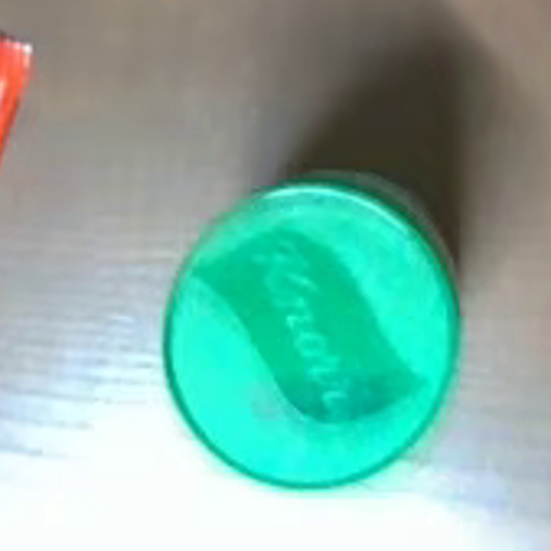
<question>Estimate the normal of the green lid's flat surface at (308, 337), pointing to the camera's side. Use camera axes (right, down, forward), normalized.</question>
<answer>(-0.22, 0.14, -0.97)</answer>
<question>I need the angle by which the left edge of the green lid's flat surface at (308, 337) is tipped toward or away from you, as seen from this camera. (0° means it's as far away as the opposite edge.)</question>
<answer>away from me by 11 deg</answer>
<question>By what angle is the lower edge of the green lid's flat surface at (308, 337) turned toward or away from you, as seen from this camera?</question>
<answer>away from me by 12 deg</answer>
